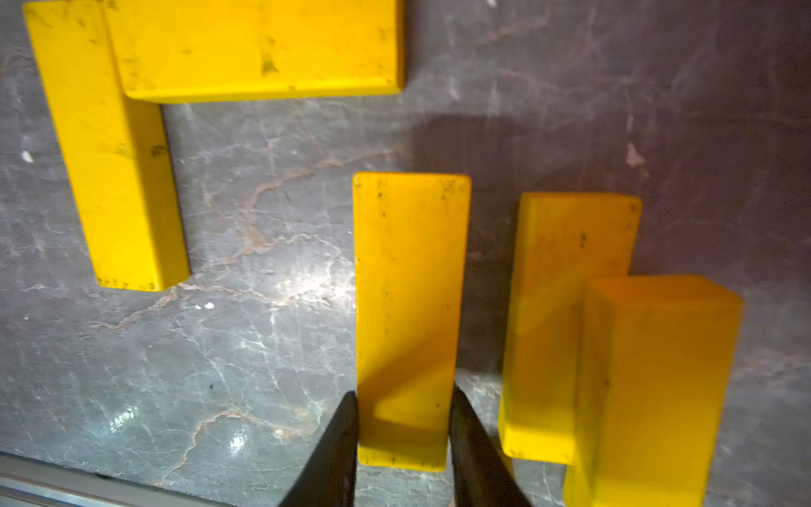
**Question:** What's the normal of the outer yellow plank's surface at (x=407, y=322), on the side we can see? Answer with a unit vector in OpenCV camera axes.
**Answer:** (-0.04, 0.25, -0.97)

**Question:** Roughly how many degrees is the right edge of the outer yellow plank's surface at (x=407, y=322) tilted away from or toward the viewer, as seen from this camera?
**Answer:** 2 deg toward the viewer

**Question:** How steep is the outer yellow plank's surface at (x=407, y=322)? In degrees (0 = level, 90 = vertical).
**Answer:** 5 deg

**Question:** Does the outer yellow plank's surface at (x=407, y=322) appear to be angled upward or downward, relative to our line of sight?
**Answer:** downward

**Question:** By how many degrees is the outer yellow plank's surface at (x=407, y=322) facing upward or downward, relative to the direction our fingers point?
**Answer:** 13 deg upward

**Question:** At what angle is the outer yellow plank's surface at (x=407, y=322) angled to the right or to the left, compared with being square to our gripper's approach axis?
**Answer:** 3 deg to the left

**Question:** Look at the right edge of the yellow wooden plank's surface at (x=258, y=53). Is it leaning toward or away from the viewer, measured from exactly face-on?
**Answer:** toward the viewer

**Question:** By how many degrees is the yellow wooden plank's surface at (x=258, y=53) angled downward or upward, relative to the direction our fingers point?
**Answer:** 17 deg upward

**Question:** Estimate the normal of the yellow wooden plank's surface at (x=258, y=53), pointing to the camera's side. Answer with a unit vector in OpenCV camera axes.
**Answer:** (-0.13, 0.19, -0.97)

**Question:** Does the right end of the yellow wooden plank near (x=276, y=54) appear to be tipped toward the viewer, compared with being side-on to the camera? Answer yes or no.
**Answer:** yes

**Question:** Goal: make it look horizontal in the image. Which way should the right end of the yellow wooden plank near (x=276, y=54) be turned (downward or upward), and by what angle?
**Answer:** turn it 2 deg downward

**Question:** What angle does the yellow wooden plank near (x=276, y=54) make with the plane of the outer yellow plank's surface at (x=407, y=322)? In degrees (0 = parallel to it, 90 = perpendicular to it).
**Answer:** 6 deg

